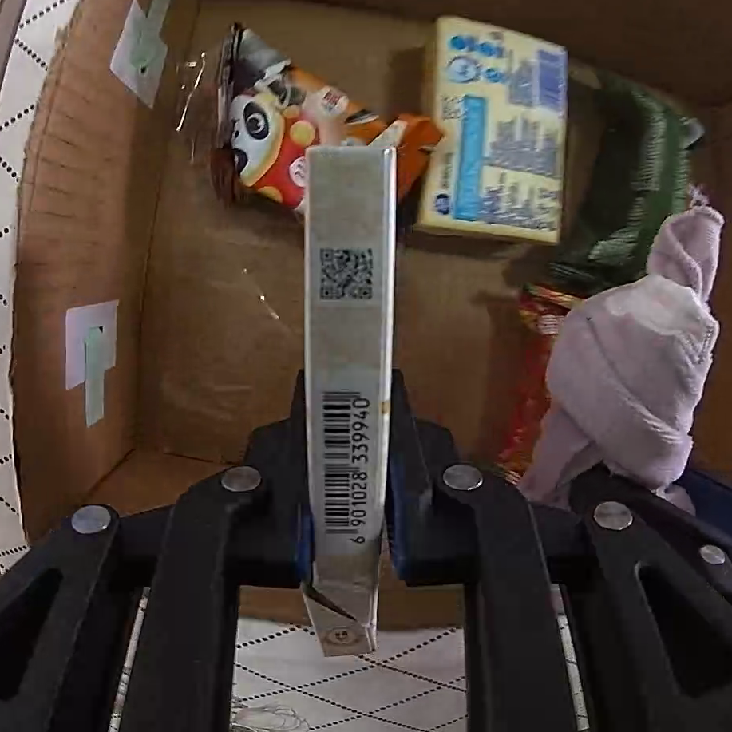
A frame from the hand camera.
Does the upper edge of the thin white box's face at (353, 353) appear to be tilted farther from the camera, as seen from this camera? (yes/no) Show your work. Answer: Normal (right, down, forward): [0.06, 0.41, -0.91]
Result: No.
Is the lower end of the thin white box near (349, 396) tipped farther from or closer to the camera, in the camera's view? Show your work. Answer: Ends: lower (340, 655); upper (355, 132)
Axis, upper to lower (right, down, forward): [-0.03, 0.91, 0.41]
Result: Farther.
